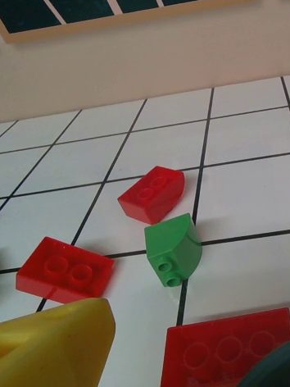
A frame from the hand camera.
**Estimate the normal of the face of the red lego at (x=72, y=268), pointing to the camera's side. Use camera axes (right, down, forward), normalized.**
x=0.22, y=-0.65, z=-0.73

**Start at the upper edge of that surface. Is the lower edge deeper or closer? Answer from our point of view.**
Closer

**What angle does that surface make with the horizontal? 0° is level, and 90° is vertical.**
35°

